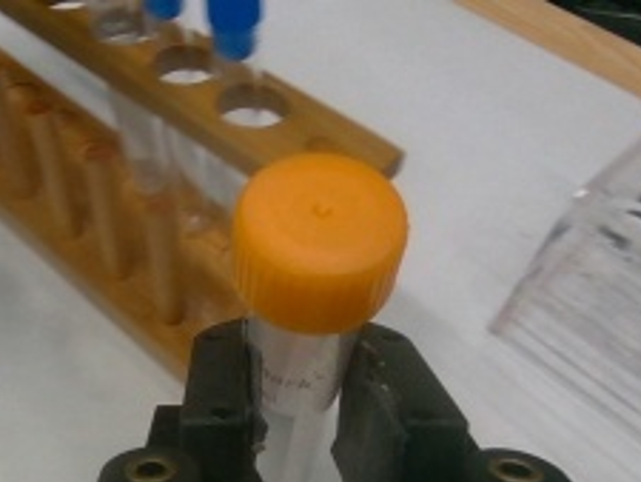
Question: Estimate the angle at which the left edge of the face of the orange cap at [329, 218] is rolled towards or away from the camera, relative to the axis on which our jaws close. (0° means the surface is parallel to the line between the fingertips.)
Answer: 1° away from the camera

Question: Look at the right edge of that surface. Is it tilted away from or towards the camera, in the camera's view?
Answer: away from the camera

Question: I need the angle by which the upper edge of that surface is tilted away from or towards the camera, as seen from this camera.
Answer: 40° away from the camera

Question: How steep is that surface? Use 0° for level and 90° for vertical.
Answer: 7°

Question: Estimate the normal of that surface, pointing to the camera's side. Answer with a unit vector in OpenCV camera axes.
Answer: [0.10, -0.62, -0.78]

